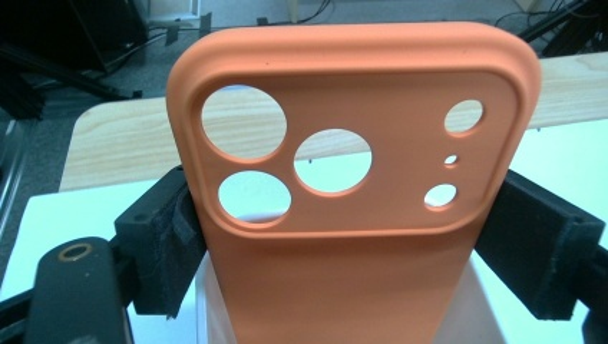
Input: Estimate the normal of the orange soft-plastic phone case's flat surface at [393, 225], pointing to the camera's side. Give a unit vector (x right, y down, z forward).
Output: x=0.00, y=0.53, z=-0.85
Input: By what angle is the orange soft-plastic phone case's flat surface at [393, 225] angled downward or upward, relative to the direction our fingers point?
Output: 14° downward
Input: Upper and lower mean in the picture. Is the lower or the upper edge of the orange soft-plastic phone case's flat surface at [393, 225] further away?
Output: the lower edge
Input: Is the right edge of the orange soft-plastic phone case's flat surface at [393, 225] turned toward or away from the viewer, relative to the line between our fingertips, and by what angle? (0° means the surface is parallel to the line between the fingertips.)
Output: 0°
